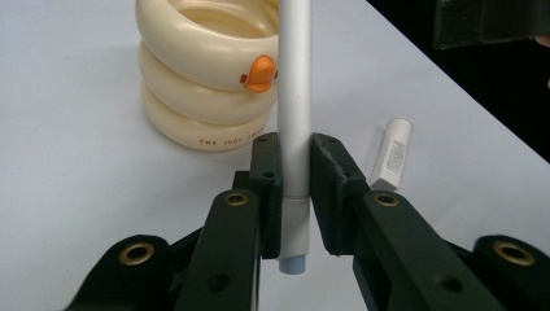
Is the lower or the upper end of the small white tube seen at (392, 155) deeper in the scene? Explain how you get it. Ends: lower (383, 191); upper (401, 118)
Axis, upper to lower (right, down, forward): [-0.42, 0.69, -0.60]
Result: The upper end
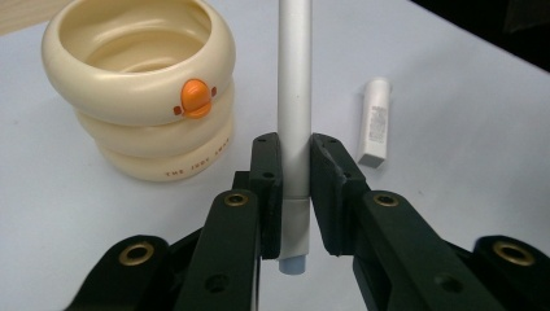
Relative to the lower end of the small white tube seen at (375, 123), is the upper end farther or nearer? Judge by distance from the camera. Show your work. Ends: upper (379, 77); lower (371, 167)
Axis, lower to upper (right, down, forward): [0.25, -0.83, 0.50]
Result: Farther
